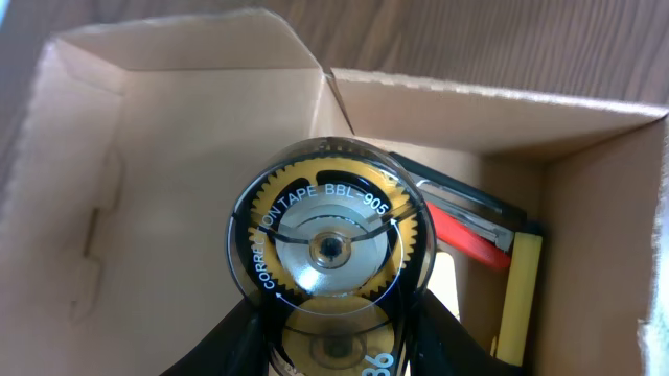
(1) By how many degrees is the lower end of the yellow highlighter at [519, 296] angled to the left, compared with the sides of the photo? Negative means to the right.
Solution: 9
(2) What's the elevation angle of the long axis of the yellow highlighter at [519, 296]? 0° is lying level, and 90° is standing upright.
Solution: 1 deg
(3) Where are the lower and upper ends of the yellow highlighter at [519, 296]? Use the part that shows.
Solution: [508, 363] and [529, 233]
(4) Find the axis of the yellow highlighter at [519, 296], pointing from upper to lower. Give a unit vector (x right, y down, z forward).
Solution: x=-0.20, y=0.98, z=-0.08
